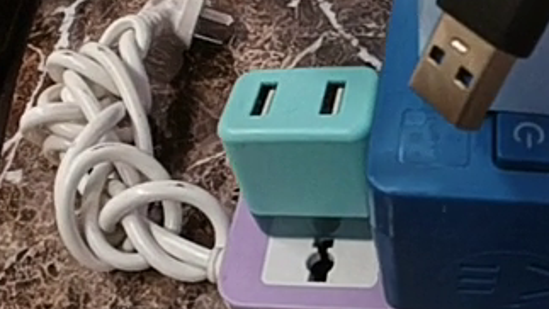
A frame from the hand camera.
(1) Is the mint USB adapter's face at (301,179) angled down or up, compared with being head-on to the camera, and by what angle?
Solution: 51 deg down
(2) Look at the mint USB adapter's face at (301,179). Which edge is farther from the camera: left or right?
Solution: Left
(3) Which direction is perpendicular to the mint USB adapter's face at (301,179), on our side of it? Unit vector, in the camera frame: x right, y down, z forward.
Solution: (-0.22, 0.74, -0.64)
